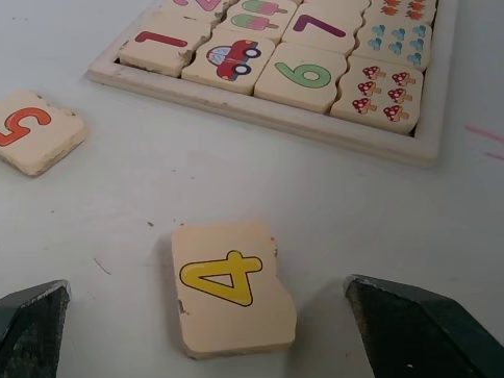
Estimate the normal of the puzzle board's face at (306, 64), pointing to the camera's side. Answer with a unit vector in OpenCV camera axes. x=0.16, y=-0.66, z=-0.74
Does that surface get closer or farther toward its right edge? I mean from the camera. farther
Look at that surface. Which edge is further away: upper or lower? upper
